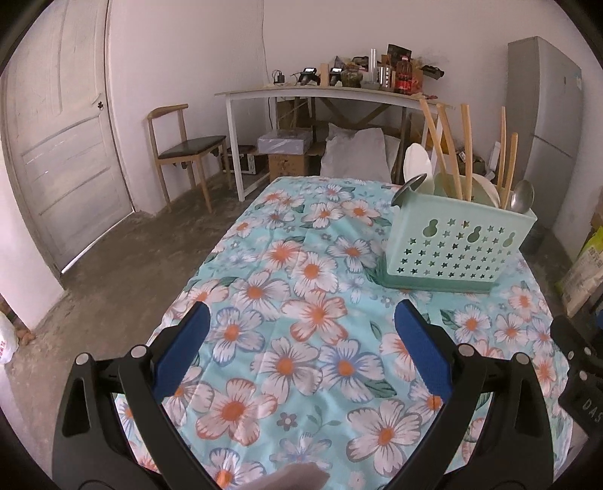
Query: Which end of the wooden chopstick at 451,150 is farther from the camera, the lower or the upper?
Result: The lower end.
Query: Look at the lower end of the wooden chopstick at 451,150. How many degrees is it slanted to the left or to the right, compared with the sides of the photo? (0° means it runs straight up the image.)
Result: To the right by 12 degrees.
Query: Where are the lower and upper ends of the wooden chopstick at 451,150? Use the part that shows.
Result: 459,199 and 439,103
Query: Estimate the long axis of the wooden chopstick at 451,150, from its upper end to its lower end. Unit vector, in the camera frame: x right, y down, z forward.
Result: (0.49, 0.66, 0.56)
